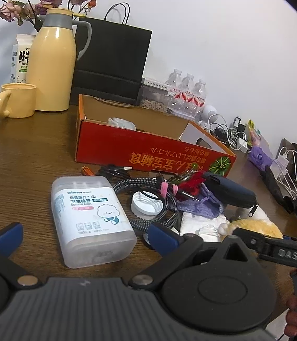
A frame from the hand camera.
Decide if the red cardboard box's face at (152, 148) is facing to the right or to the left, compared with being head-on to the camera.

Right

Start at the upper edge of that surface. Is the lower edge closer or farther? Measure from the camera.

Farther

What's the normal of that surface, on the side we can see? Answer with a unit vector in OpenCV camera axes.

x=0.28, y=0.57, z=-0.77

